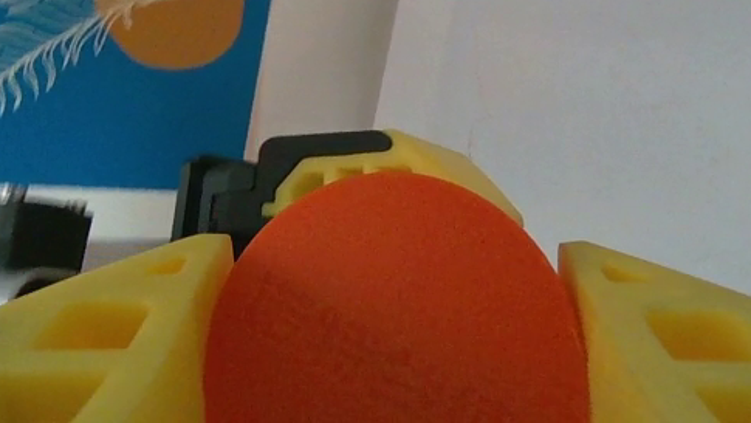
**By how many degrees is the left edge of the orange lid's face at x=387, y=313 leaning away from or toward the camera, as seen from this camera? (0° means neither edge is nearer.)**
0 deg

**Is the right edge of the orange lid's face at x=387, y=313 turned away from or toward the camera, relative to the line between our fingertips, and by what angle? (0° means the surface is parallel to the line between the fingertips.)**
0 deg

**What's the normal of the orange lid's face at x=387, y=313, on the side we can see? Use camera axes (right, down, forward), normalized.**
x=-0.03, y=-0.15, z=-0.99

